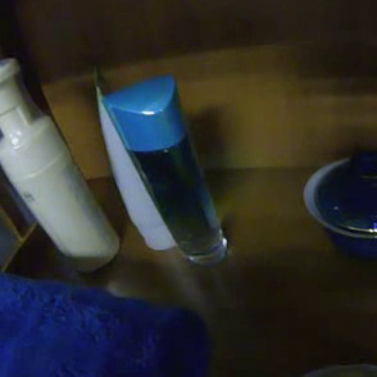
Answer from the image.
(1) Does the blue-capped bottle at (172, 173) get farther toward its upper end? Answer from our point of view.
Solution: no
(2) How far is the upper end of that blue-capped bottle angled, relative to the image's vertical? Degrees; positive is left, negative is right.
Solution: 24
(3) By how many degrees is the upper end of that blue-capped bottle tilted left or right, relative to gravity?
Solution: 0°
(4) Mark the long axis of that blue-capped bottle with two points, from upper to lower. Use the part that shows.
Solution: (135, 83) and (214, 263)
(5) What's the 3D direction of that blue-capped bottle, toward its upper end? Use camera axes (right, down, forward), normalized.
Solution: (-0.29, -0.73, -0.63)
